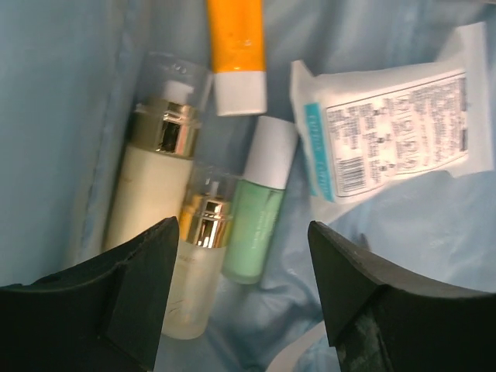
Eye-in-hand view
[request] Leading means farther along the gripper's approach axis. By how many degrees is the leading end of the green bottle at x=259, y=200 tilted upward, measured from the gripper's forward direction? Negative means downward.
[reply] 49
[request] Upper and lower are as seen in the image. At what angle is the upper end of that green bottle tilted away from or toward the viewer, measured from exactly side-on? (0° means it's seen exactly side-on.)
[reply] toward by 11°
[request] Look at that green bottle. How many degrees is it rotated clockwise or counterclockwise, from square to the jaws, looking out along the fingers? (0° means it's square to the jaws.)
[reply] CW by 15°
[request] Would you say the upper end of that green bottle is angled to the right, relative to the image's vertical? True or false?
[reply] true
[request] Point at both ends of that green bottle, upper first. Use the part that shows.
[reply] x=278, y=119 and x=240, y=283
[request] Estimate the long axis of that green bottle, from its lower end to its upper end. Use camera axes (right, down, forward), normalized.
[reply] [0.21, -0.97, -0.14]
